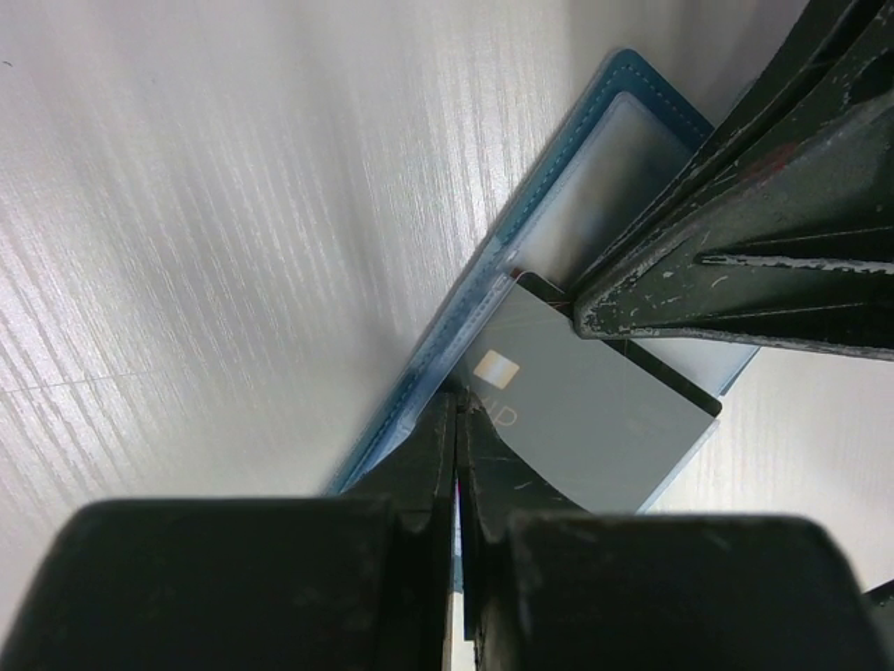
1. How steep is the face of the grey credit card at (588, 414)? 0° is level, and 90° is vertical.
4°
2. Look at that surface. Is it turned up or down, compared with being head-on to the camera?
down
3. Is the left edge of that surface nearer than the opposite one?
yes
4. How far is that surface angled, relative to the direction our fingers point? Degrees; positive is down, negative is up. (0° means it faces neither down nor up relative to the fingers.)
-30
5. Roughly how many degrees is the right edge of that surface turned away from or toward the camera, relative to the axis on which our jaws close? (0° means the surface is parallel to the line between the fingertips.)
14° away from the camera
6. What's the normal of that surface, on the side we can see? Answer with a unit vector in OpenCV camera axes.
[0.22, 0.32, -0.92]
